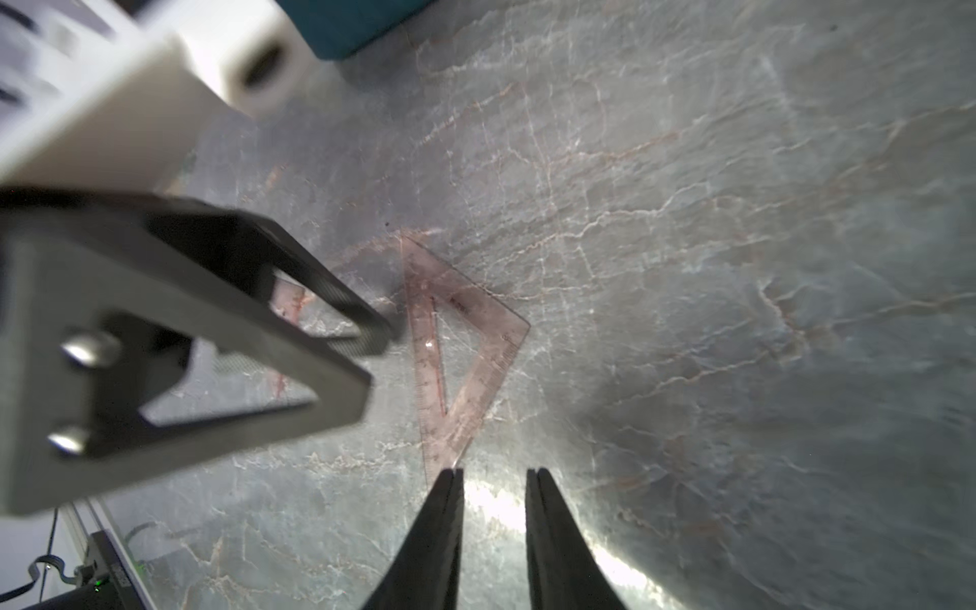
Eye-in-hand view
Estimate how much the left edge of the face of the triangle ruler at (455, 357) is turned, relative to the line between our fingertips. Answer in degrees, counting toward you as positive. -31
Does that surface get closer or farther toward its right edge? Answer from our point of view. closer
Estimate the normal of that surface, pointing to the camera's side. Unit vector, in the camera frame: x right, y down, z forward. (-0.52, -0.11, -0.85)
